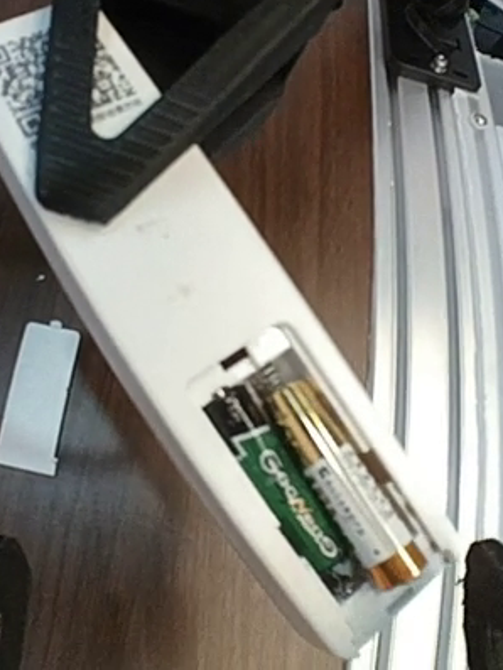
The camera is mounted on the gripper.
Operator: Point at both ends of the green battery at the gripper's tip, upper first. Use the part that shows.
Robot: <223, 389> and <352, 593>
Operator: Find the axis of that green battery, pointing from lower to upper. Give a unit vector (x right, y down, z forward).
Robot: (-0.52, -0.85, 0.11)
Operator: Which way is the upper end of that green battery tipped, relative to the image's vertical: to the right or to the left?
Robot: Left
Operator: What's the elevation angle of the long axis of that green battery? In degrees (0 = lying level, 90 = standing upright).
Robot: 4°
